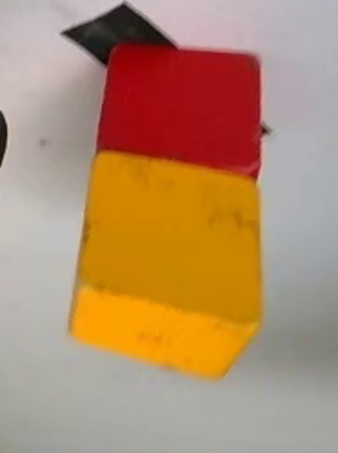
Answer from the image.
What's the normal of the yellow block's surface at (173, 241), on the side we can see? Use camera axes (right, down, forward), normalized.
(0.15, -0.45, -0.88)
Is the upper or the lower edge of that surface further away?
Upper
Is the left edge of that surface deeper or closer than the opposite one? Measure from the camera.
Closer
